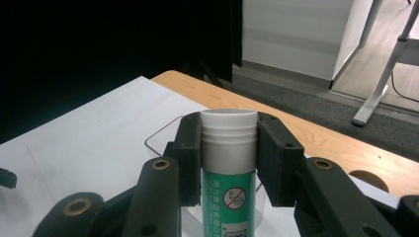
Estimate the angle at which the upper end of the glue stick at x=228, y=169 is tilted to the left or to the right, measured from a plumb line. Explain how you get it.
Ends: upper x=227, y=109; lower x=230, y=236
Axis, lower to upper (right, down, forward): (-0.02, -1.00, -0.06)
Up: (-0.07, -0.77, -0.63)
Result: 0 degrees
